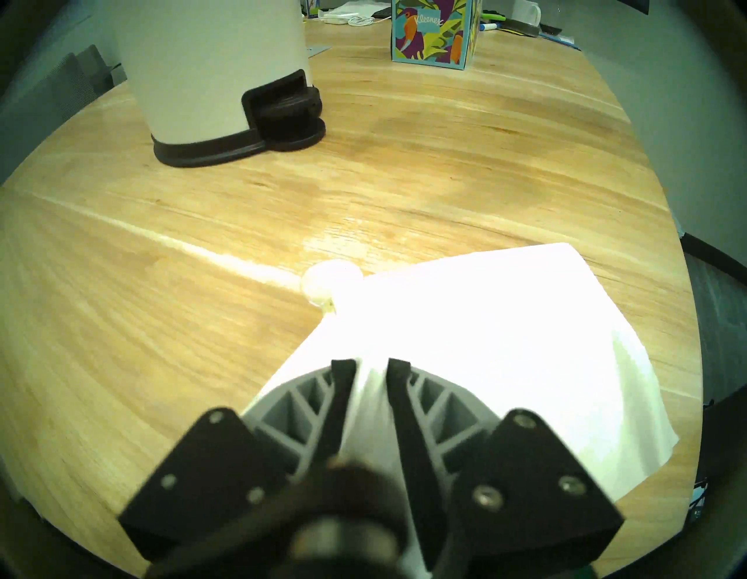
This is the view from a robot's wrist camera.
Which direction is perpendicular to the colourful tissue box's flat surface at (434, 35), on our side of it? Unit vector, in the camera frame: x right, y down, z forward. x=-0.39, y=0.76, z=-0.52
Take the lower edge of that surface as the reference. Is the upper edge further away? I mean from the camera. no
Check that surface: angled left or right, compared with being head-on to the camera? left
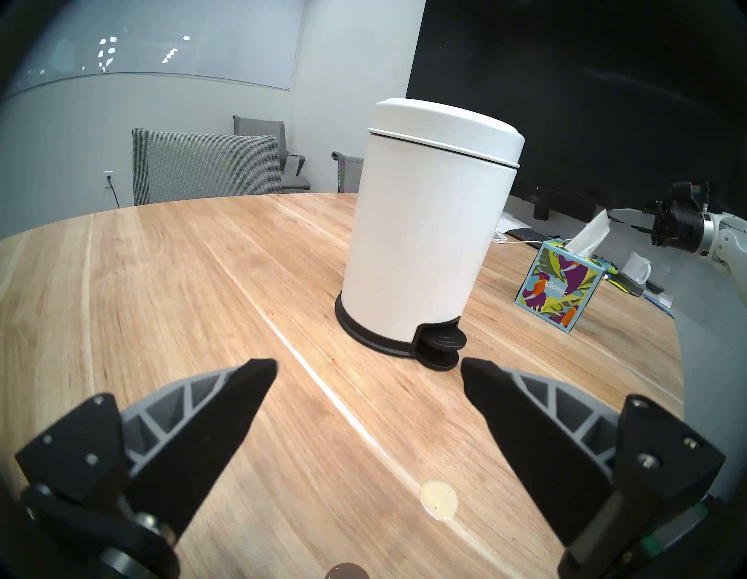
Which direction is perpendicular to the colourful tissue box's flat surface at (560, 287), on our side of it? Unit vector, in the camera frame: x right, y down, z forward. x=-0.73, y=0.21, z=-0.65
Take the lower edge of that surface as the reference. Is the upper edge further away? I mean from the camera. no
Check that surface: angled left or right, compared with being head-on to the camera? left
